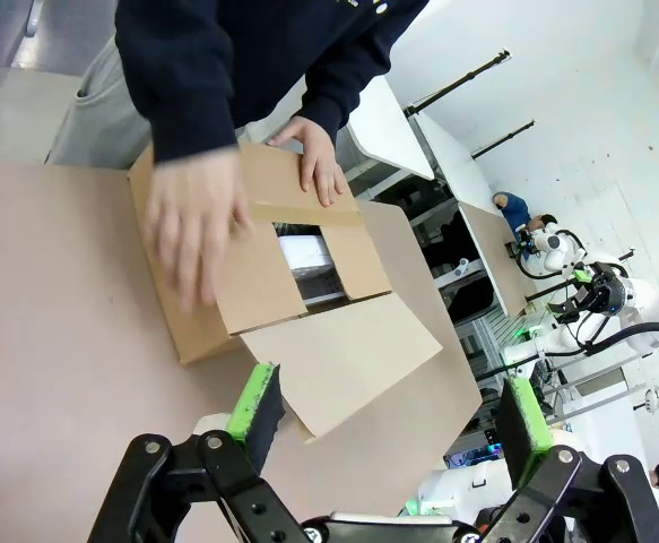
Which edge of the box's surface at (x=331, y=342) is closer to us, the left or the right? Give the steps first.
Normal (right, down, forward): [0.58, -0.67, -0.46]
Result: the left edge

